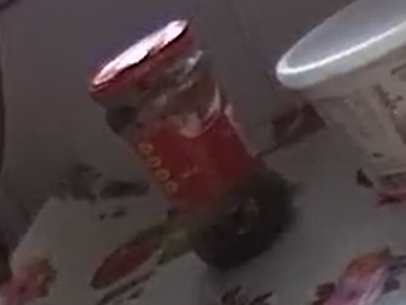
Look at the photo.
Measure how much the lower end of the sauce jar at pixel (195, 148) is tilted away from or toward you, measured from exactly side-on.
Away by 14°.
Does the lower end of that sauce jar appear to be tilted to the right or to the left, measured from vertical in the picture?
Right.
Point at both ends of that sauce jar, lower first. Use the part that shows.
(255, 254) and (137, 41)
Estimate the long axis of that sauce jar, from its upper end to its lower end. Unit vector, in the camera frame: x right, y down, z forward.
[0.50, 0.83, 0.24]
